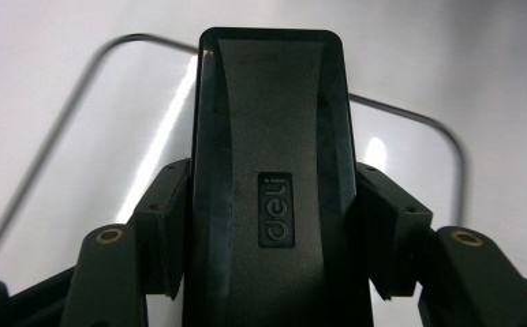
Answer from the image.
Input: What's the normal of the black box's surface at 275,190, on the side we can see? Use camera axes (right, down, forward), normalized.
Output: x=0.10, y=-0.30, z=-0.95
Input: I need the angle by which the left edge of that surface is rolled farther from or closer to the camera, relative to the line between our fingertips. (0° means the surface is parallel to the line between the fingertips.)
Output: 2° closer
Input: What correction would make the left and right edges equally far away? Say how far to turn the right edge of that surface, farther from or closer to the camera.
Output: turn it 8° closer to the camera
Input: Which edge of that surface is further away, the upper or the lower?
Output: upper
